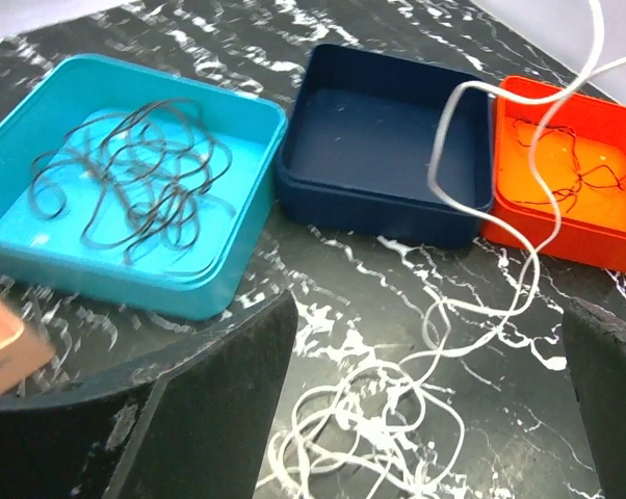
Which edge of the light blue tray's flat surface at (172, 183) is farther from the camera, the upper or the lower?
Upper.
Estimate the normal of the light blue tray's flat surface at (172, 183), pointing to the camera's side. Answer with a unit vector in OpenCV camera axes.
[0.01, -0.51, -0.86]
